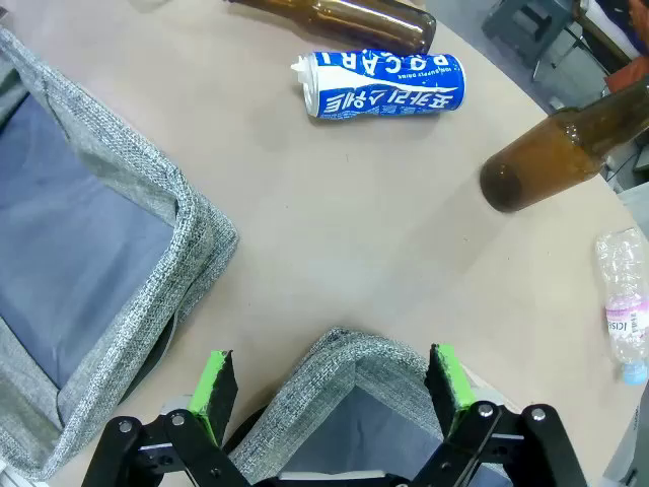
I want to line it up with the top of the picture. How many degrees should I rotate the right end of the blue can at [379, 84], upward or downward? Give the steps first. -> Ends: right [464, 87]; left [293, 87]
Result: 0°
